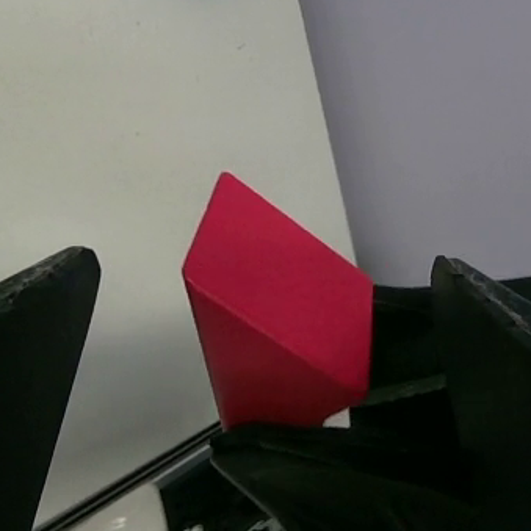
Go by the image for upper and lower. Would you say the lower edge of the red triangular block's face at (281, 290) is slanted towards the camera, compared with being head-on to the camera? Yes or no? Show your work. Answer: Normal (right, down, forward): [0.60, -0.44, -0.67]
Result: yes
